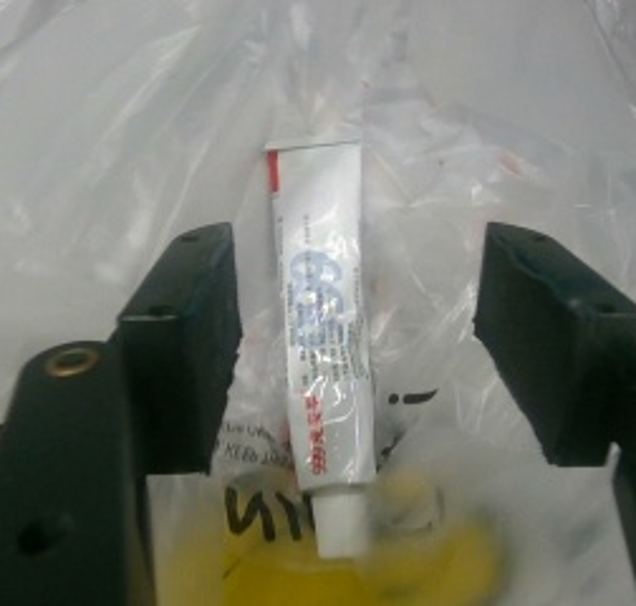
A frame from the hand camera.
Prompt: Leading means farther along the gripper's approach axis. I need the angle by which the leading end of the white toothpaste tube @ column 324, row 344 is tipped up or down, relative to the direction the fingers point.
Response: 51 degrees up

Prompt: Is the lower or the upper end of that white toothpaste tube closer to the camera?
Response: lower

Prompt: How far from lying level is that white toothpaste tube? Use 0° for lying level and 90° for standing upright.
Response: 6 degrees

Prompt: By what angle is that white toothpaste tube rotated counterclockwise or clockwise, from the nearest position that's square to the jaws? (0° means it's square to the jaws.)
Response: 5 degrees counterclockwise

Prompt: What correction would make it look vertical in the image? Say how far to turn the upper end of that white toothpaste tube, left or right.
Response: turn it 4 degrees right

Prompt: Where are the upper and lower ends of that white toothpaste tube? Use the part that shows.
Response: column 311, row 140 and column 337, row 558

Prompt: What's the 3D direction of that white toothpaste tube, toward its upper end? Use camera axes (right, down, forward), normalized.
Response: x=-0.05, y=-0.93, z=0.36

